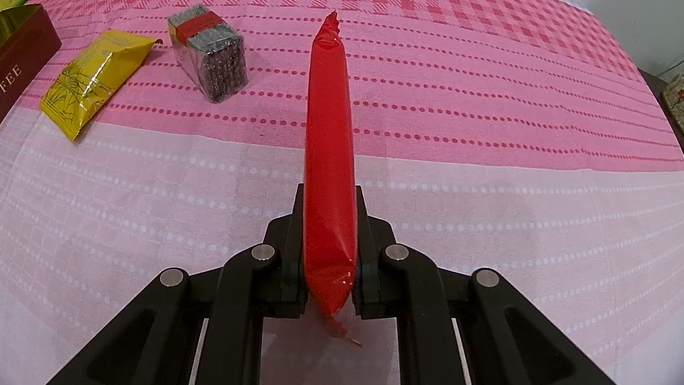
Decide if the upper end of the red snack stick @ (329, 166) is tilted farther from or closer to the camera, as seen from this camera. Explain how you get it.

Ends: upper (326, 11); lower (332, 319)
Axis, lower to upper (right, down, forward): (-0.03, -0.97, 0.26)
Result: farther

